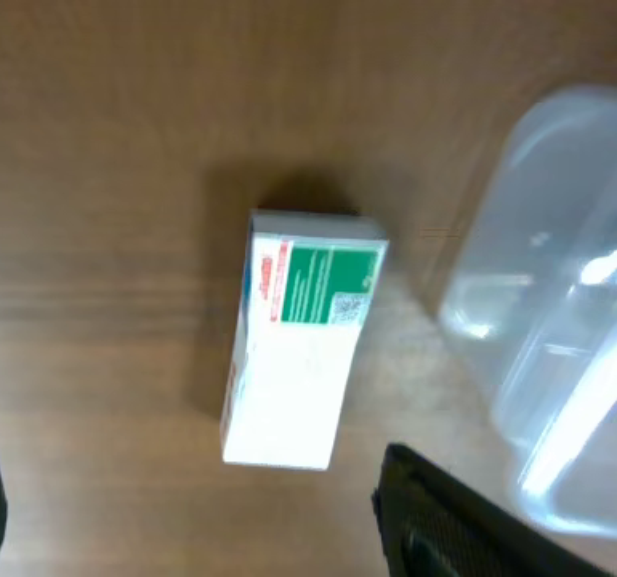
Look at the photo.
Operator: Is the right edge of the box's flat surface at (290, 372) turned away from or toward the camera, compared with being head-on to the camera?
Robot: away
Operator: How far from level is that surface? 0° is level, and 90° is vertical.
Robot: 3 degrees
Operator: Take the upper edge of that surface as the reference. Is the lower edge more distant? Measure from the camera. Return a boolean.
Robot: true
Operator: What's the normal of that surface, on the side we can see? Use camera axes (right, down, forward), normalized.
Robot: x=0.15, y=0.51, z=-0.85
